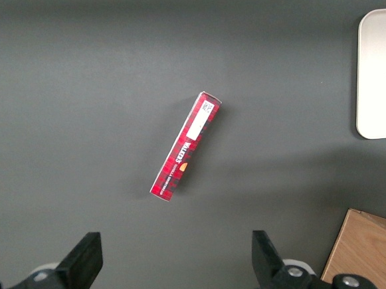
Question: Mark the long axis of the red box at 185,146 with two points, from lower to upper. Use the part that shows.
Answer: 158,196 and 212,95

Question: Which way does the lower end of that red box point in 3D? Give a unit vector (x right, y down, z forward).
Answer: [-0.47, 0.86, 0.20]

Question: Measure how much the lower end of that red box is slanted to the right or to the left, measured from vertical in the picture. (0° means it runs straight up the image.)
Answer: left by 28 degrees

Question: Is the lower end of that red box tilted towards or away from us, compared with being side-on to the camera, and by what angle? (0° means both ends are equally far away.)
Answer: away by 13 degrees

